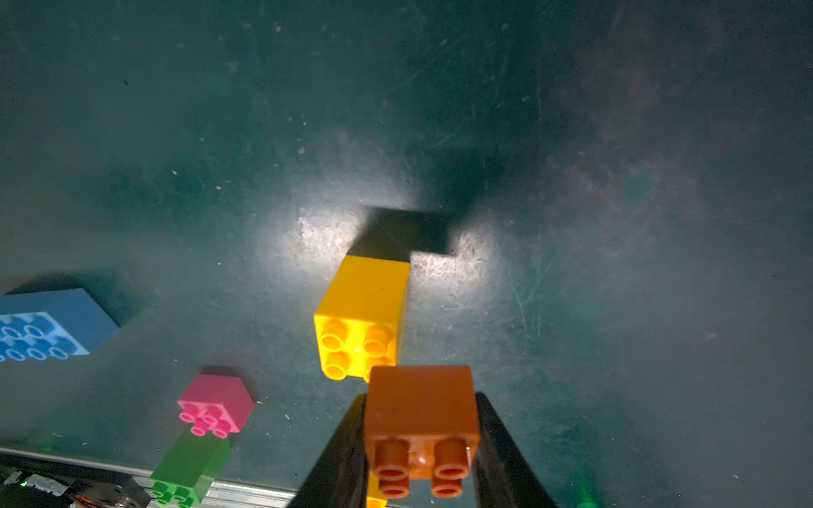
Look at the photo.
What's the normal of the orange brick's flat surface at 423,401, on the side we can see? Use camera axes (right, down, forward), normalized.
(0.05, -0.75, -0.66)
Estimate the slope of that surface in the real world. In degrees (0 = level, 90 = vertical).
81°
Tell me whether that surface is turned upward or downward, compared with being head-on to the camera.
upward
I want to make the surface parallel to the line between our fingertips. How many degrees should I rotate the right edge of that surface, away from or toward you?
turn it toward me by 3°
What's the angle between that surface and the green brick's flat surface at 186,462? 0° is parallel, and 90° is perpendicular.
13°
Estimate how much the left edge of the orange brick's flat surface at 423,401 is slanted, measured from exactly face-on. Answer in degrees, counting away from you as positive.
-6
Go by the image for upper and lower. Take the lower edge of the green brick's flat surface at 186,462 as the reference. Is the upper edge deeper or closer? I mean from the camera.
deeper
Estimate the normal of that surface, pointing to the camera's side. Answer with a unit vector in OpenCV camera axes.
(0.20, -0.84, -0.51)
